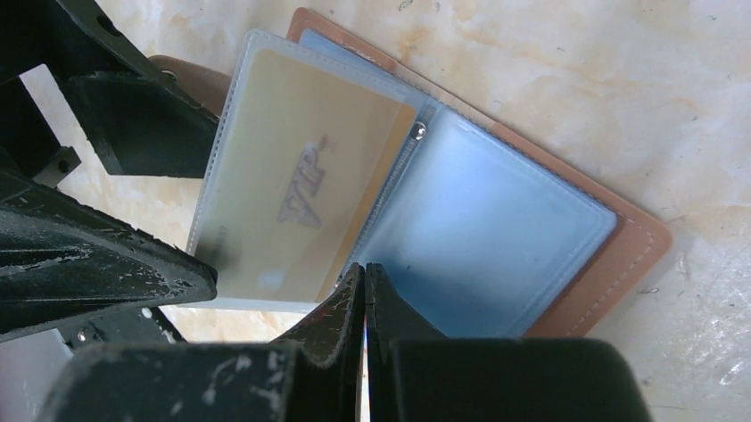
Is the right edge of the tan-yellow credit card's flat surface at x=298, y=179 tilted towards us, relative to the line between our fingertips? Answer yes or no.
no
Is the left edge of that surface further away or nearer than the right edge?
nearer
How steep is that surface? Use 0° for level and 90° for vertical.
65 degrees
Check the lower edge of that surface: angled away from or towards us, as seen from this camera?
away from us
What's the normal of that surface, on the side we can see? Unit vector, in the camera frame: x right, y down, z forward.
(0.42, 0.52, -0.74)
